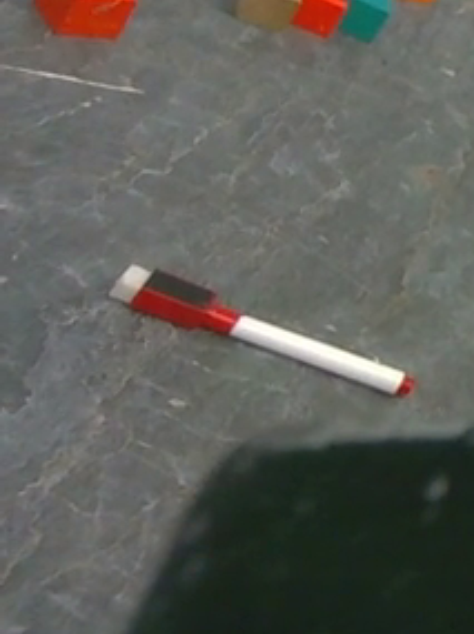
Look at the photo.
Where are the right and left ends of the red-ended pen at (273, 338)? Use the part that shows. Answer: (410, 389) and (118, 280)
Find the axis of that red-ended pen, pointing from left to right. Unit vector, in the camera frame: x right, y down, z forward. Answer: (0.89, 0.46, 0.05)
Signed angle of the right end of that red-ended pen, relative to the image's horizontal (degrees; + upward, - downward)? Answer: -21
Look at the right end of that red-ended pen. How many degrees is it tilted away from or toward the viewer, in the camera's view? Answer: 5 deg away
